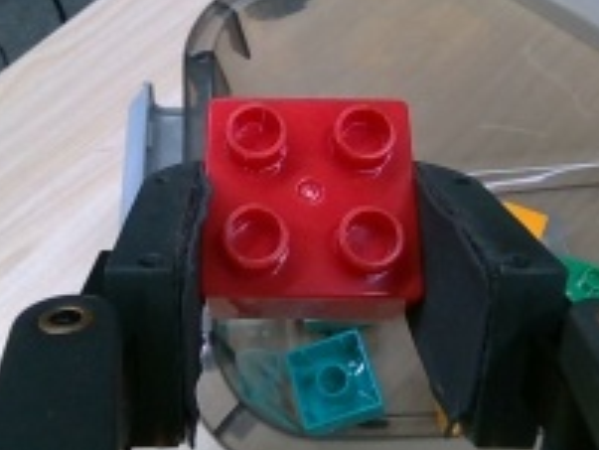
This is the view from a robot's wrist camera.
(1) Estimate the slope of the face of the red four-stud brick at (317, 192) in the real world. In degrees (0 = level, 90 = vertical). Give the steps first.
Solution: Normal (right, down, forward): [0.07, -0.34, -0.94]
Up: [-0.08, -0.43, -0.90]
Result: 10°
